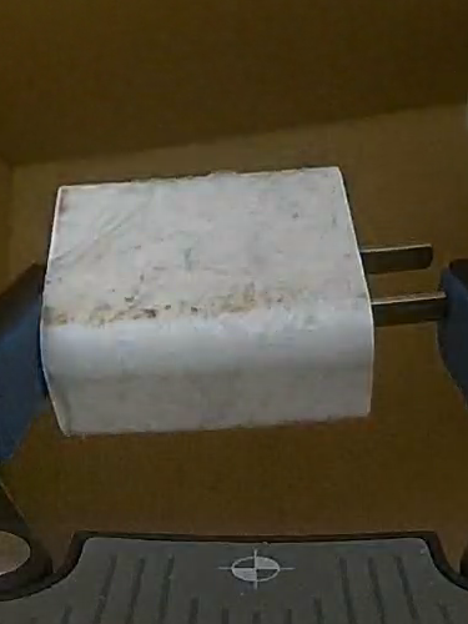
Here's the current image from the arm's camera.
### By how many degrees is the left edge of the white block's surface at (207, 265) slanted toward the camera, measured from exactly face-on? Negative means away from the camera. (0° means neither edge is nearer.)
-4

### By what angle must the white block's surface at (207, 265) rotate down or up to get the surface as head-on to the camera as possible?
turn it 42 degrees down

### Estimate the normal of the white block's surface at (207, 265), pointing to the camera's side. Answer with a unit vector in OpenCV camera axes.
[-0.04, -0.63, -0.77]

